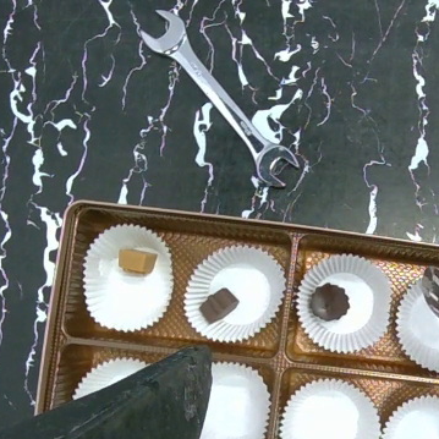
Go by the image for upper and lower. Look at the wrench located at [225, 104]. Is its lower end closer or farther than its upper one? Closer.
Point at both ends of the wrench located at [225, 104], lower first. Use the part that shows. [289, 181] and [150, 16]
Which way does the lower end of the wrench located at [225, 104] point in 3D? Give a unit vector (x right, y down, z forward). x=0.61, y=0.75, z=-0.26
